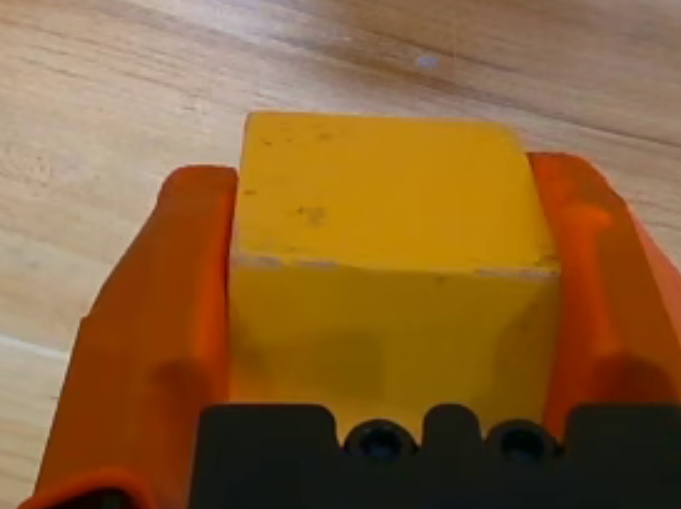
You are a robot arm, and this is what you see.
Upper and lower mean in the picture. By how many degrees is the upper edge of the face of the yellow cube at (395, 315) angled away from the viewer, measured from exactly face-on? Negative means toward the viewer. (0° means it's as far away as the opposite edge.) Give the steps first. Normal (right, down, forward): [0.01, 0.49, -0.87]
Result: -33
